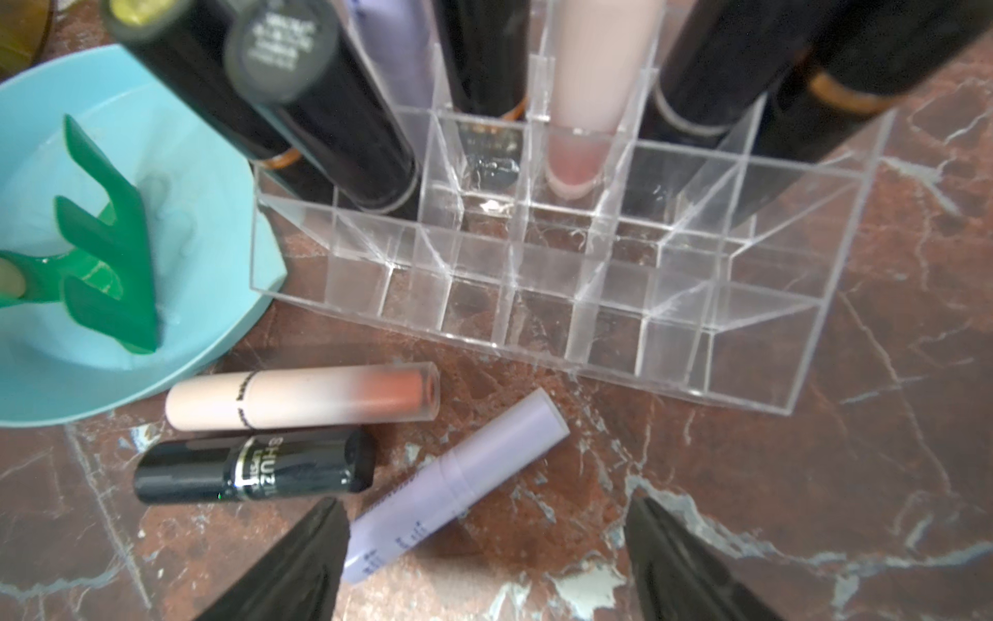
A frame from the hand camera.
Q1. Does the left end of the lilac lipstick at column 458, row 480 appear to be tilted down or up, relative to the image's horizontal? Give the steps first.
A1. Ends: left column 337, row 568; right column 557, row 408
Result: Down.

